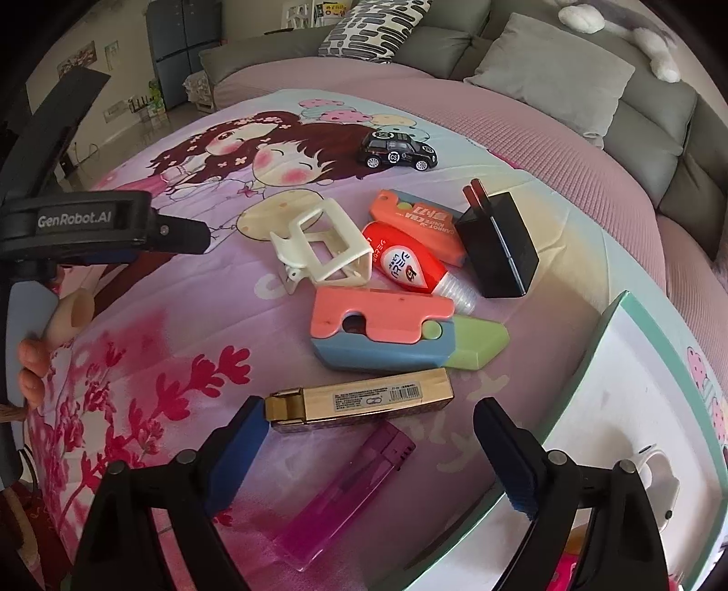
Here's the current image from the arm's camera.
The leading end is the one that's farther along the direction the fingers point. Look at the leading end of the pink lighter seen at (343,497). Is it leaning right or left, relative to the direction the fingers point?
Right
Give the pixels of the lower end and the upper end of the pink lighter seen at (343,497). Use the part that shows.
(284,560) and (399,429)
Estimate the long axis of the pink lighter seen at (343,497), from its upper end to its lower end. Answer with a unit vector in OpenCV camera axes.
(-0.62, 0.64, -0.45)
